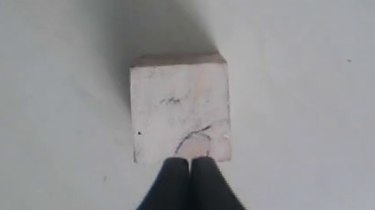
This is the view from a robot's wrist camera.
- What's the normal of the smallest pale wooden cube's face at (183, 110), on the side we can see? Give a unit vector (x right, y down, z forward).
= (-0.01, 0.22, -0.97)
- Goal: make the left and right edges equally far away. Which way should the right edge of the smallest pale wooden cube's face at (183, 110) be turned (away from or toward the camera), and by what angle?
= turn it 1 deg away from the camera
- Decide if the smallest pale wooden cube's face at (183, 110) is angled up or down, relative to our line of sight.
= down
